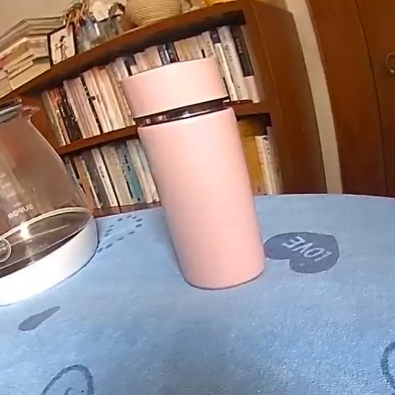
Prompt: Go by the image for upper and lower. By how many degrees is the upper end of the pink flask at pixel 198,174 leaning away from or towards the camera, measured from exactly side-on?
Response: Towards the camera by 13°.

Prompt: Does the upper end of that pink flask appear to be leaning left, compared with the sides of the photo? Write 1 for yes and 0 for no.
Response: 1

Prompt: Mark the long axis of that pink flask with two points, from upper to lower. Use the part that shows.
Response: 162,64 and 229,288

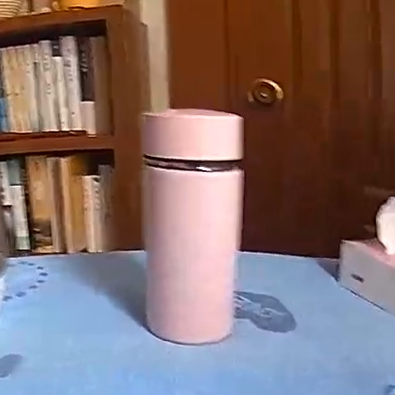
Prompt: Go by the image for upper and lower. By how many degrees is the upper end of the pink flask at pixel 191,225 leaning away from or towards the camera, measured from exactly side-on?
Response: Towards the camera by 15°.

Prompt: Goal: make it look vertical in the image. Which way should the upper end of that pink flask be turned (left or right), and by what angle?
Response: Turn it left by 1°.

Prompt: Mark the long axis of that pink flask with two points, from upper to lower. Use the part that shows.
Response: 191,109 and 188,343

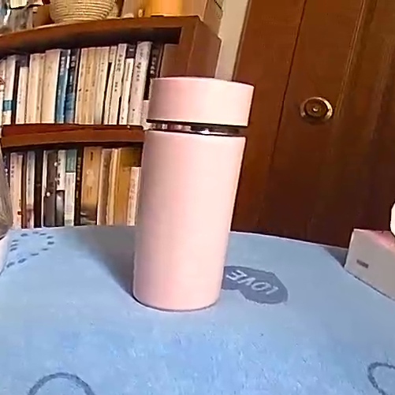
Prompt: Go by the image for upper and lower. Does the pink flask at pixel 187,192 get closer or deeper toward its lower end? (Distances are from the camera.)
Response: Deeper.

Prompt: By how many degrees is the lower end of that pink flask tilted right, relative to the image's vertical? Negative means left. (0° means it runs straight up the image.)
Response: -8

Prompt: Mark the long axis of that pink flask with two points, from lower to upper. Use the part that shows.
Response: 173,310 and 206,77

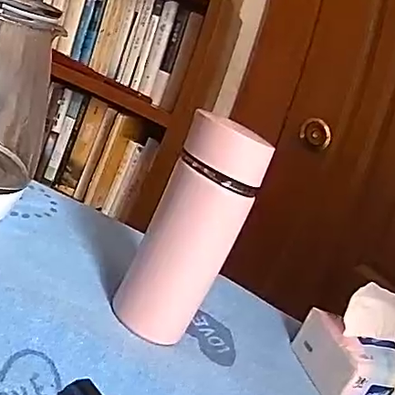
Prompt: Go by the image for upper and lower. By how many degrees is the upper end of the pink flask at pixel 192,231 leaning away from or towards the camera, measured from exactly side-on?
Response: Towards the camera by 15°.

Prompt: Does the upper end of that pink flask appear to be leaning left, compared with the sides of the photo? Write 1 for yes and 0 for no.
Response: 0

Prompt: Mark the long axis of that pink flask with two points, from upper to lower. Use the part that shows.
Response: 236,123 and 138,335

